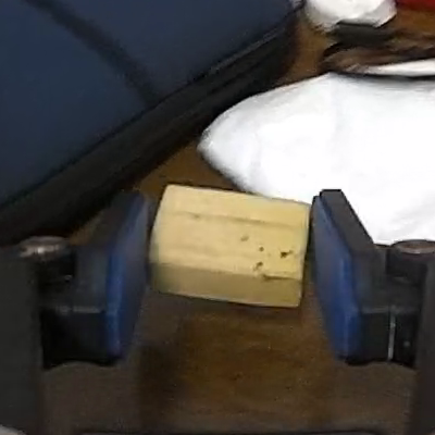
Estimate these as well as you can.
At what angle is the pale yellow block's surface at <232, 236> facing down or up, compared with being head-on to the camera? 32° up
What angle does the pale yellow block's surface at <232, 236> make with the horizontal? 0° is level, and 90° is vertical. 13°
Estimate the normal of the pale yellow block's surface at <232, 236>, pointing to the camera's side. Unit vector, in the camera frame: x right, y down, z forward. [0.08, -0.55, -0.83]
